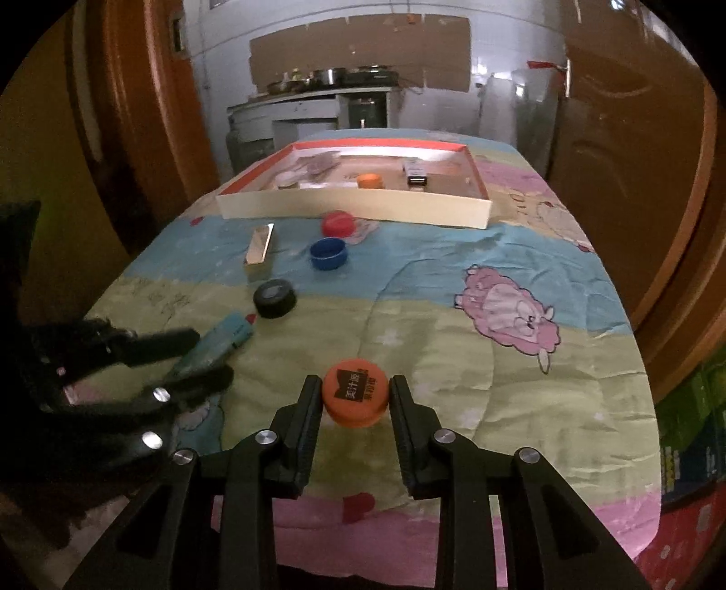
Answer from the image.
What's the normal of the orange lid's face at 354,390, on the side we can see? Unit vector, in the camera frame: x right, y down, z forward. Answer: x=-0.04, y=-0.69, z=-0.73
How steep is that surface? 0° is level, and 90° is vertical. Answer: 3°
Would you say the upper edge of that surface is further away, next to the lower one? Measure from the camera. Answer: yep
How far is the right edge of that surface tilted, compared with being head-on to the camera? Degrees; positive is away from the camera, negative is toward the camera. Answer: -4
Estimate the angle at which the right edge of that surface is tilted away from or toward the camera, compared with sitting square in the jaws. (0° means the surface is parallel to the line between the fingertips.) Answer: toward by 3°
